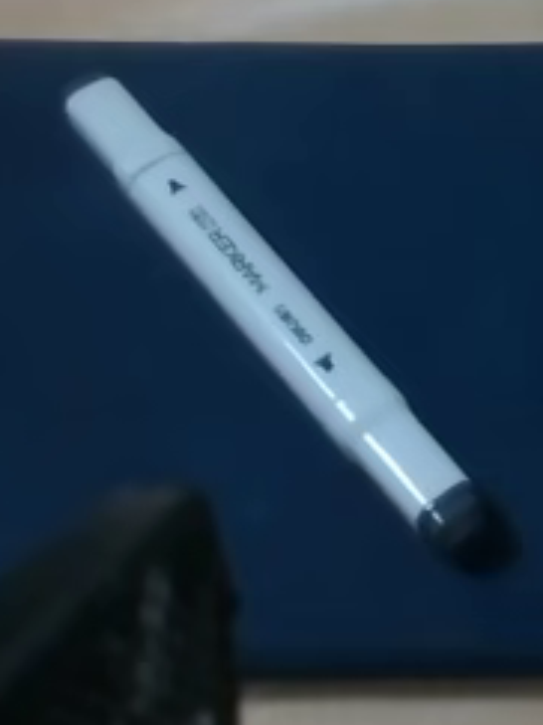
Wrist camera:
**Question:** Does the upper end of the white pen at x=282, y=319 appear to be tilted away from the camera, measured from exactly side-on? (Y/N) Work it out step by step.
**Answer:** Ends: upper x=83, y=85; lower x=472, y=543
Axis, lower to upper (right, down, forward): [-0.52, -0.65, 0.55]
Result: Y

